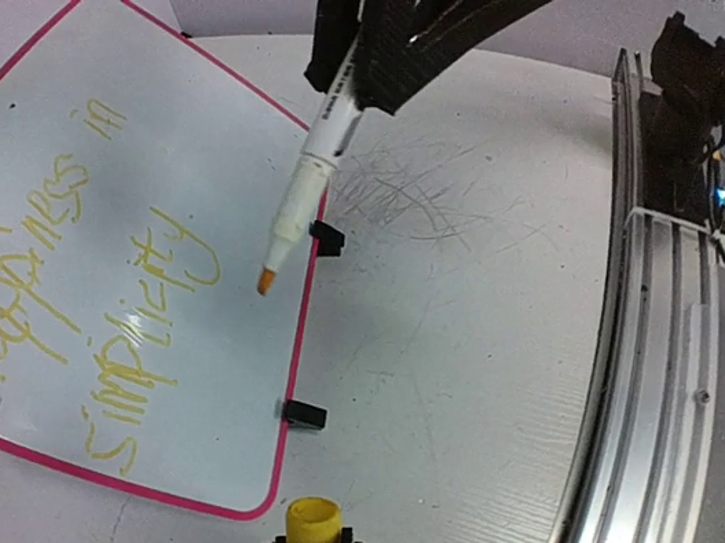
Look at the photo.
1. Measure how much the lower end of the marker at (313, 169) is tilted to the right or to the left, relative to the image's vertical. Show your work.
Ends: lower (263, 295); upper (365, 45)
Result: Left by 22°.
